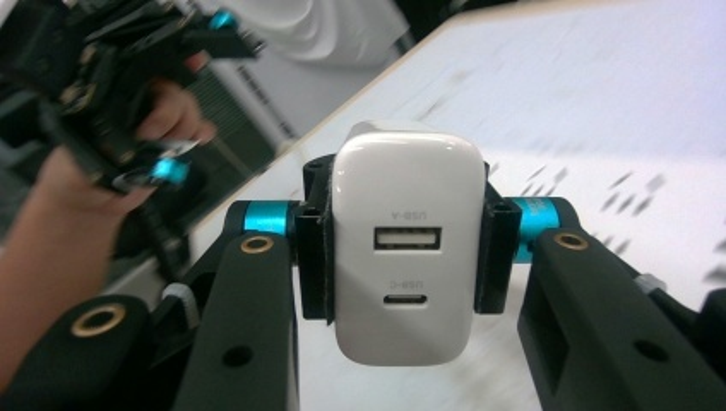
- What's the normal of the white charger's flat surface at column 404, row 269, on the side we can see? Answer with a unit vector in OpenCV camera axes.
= x=-0.02, y=0.25, z=-0.97
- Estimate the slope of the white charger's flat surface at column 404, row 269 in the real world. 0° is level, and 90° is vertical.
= 71 deg
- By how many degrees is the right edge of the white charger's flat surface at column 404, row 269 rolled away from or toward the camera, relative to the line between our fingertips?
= 2 deg toward
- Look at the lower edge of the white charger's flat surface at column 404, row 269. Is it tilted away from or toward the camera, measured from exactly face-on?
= away
